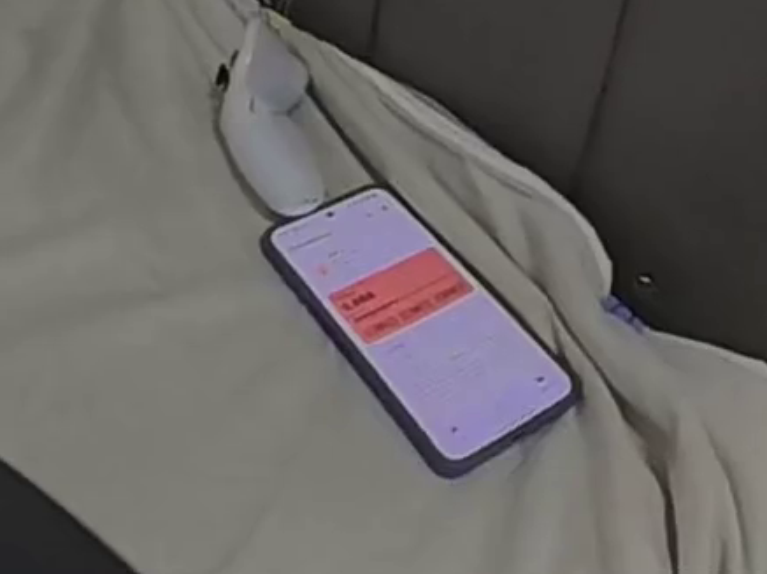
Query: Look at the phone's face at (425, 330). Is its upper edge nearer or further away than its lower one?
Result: further away
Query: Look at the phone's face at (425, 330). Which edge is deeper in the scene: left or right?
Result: right
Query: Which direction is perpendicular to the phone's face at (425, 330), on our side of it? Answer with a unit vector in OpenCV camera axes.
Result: (0.13, -0.68, -0.72)
